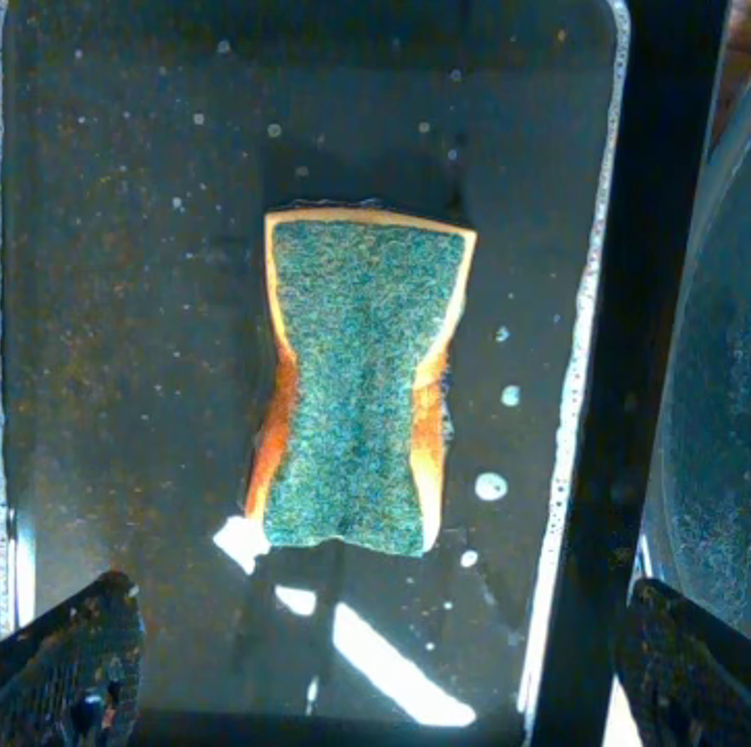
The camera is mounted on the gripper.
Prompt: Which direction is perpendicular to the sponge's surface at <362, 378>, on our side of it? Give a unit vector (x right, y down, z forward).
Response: (0.03, 0.19, -0.98)

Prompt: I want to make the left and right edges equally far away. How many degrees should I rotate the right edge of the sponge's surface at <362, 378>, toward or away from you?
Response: turn it toward me by 1°

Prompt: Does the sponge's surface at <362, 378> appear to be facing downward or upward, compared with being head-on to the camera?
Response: down

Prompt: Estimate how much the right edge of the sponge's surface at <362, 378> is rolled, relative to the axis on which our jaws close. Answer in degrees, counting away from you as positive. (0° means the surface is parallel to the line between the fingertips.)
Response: 2

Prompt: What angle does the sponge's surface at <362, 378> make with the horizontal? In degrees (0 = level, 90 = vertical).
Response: 1°

